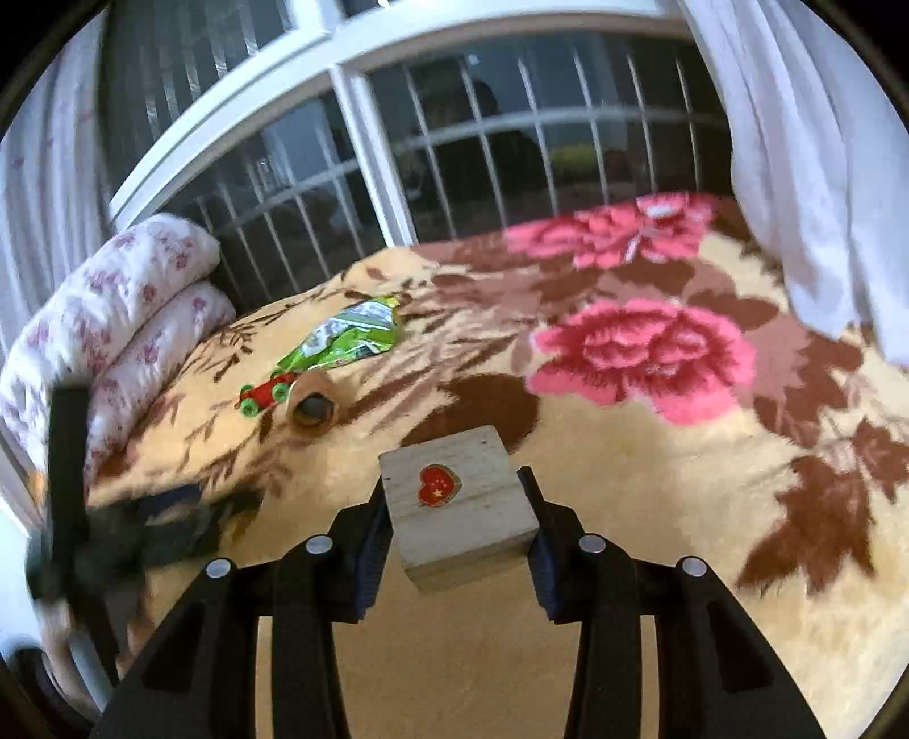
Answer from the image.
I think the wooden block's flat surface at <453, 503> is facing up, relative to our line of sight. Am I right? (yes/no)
yes

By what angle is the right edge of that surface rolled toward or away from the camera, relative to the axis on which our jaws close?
1° toward

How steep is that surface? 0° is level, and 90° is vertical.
16°

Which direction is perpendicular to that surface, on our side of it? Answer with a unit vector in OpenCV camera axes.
x=-0.02, y=-0.69, z=-0.72

